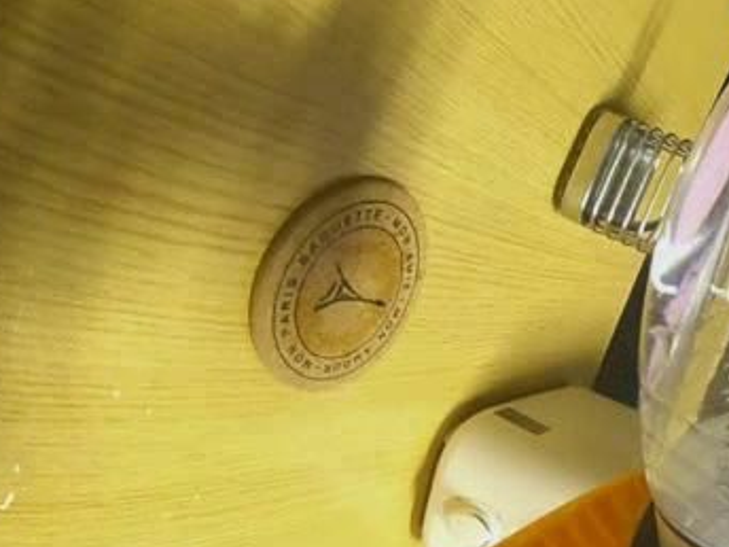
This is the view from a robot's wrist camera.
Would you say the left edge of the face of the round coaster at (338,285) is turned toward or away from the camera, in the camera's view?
Toward.
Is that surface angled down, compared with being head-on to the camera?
Yes.
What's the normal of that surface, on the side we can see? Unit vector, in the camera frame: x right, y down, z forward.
x=0.68, y=0.35, z=-0.64
